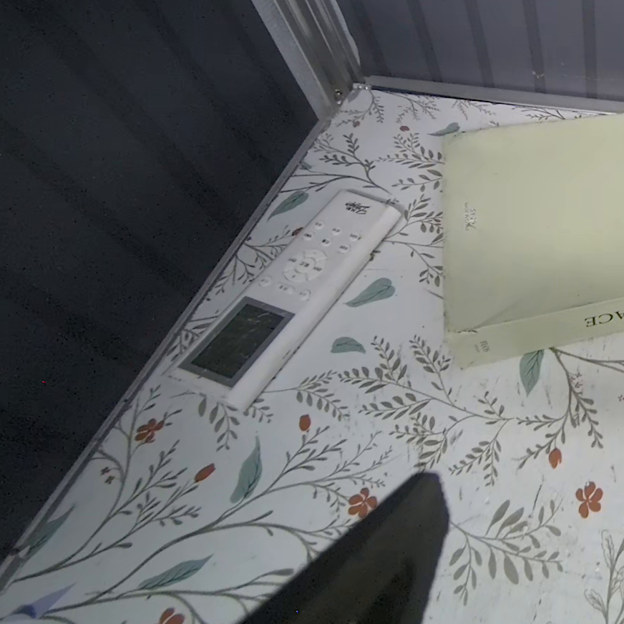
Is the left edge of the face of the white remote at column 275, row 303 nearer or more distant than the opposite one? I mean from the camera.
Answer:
More distant
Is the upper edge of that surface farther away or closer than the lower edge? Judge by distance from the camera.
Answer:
Farther away
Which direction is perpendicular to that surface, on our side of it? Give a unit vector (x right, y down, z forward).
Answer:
x=-0.39, y=-0.51, z=-0.77
